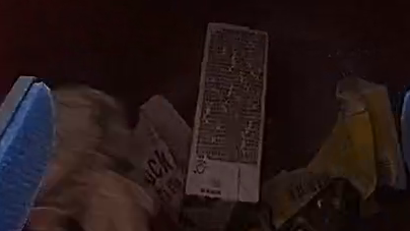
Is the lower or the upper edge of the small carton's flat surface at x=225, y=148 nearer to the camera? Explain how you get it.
Normal (right, down, forward): (0.01, -0.40, -0.92)
Result: lower
